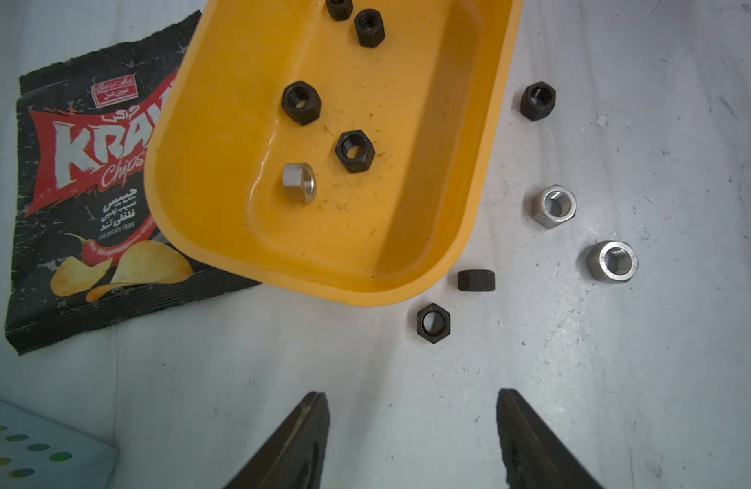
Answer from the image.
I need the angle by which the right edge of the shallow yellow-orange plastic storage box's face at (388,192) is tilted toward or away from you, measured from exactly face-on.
3 degrees toward
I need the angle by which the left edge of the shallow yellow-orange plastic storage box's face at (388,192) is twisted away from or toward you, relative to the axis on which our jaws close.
1 degree away
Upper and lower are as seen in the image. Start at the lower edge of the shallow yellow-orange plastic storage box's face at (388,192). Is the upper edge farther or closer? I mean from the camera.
farther
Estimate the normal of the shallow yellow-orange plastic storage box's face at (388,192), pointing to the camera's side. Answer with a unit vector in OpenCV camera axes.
[-0.10, -0.16, -0.98]
